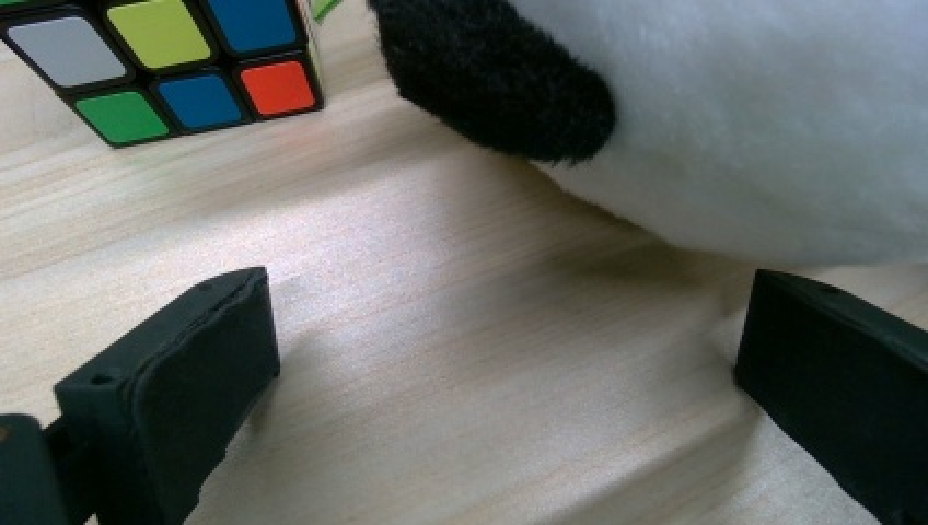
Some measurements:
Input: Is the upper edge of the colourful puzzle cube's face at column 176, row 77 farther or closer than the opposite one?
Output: Closer.
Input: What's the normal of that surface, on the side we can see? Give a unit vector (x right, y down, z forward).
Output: x=0.23, y=0.87, z=-0.43
